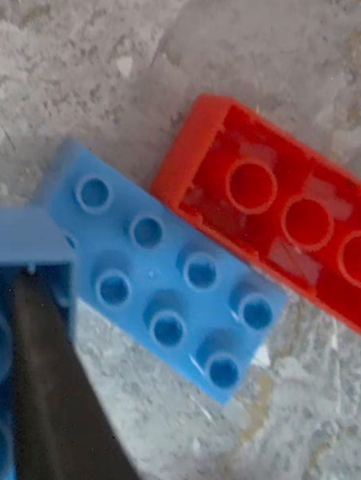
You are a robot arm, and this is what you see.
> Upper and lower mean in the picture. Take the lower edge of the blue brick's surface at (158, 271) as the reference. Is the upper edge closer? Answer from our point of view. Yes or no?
yes
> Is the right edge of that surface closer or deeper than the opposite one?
deeper
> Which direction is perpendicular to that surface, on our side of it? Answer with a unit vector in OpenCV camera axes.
[0.33, 0.27, -0.91]
